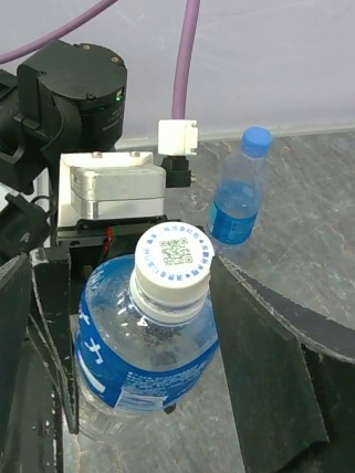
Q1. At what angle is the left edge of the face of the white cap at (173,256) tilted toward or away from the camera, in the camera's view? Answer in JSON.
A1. {"direction": "toward", "degrees": 4}

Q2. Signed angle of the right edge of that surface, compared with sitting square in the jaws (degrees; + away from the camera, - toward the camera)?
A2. -1

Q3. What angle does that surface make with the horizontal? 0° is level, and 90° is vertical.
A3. 2°

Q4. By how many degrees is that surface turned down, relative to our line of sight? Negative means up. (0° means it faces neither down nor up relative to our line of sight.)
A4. -31

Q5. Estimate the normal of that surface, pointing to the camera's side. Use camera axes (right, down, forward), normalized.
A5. [0.07, -0.55, -0.83]

